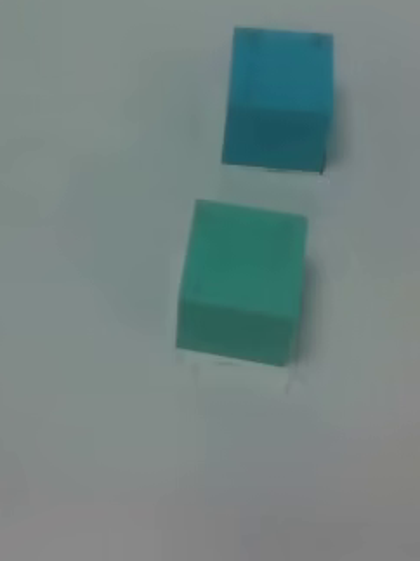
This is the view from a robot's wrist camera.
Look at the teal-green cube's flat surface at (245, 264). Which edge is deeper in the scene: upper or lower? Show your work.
Normal (right, down, forward): [0.06, -0.48, -0.87]
Result: upper

